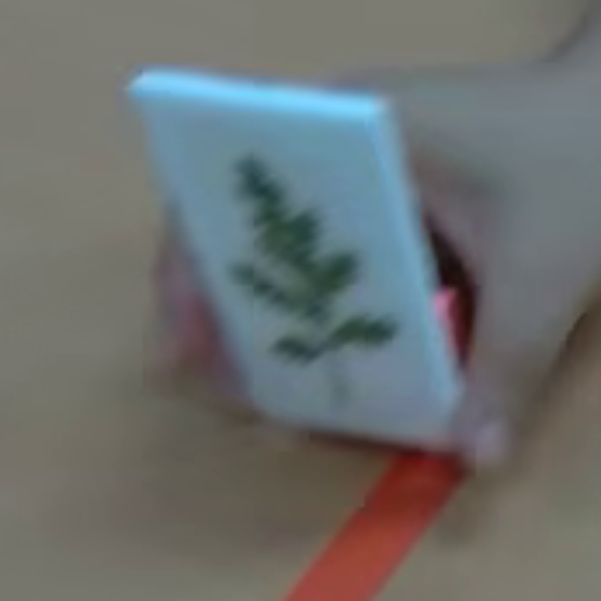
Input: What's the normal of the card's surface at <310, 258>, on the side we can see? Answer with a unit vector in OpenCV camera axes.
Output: [-0.45, 0.54, -0.71]
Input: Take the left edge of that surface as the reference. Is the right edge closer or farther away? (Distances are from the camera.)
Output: closer
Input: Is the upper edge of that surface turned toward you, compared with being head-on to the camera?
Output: yes
